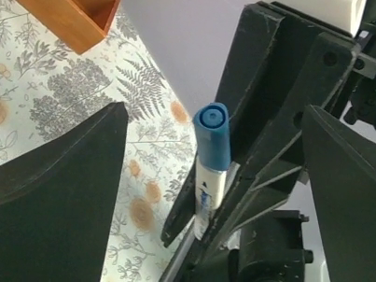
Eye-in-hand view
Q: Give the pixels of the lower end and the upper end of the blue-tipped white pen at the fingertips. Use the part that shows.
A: (202, 239) and (218, 103)
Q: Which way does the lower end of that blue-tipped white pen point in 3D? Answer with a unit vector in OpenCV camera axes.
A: [-0.02, 0.57, 0.82]
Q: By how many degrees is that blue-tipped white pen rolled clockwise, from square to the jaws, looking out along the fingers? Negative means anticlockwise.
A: 4
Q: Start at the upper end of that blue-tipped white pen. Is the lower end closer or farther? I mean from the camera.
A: Farther
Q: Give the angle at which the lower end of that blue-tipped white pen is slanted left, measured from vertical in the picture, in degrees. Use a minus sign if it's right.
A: 7
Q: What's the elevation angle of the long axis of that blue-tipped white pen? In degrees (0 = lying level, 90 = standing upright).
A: 39 degrees
